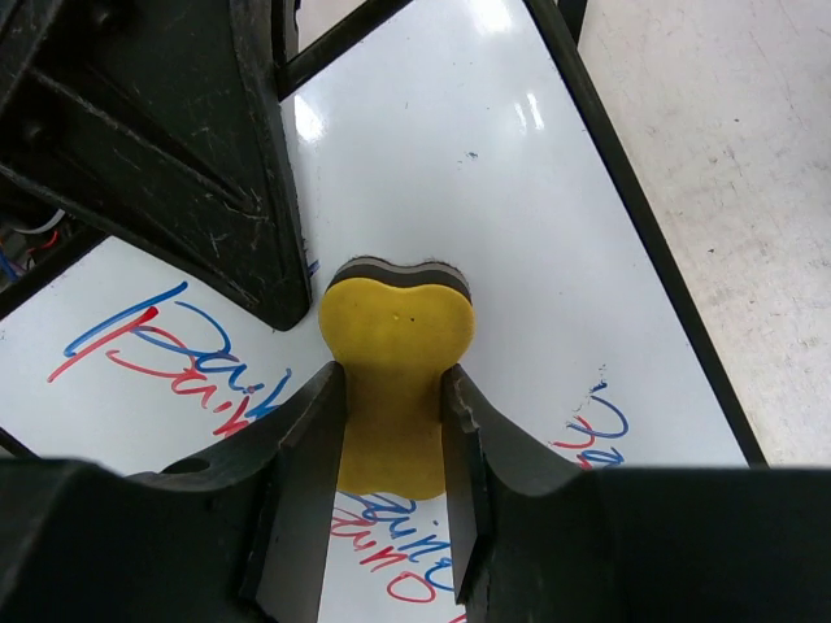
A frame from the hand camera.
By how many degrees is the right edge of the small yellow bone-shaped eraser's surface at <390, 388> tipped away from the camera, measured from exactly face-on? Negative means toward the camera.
-8
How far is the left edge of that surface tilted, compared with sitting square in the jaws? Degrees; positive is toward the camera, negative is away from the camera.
-4
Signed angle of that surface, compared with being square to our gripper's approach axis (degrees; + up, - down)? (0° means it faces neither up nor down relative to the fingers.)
26
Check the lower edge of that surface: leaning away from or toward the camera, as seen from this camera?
away
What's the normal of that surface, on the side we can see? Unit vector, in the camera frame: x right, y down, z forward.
x=-0.07, y=0.41, z=-0.91
